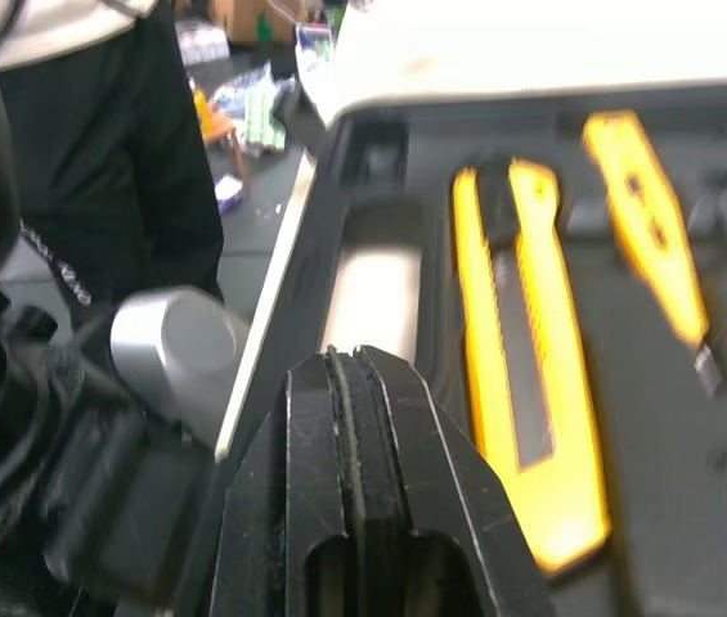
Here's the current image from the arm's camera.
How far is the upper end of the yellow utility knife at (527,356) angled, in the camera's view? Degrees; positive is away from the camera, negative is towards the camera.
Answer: 39
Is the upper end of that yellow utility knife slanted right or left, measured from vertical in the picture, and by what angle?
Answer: 9° left
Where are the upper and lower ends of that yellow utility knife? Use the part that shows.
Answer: (496,161) and (560,574)
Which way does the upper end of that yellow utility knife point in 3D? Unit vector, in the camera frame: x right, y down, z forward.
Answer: (0.07, -0.77, 0.63)
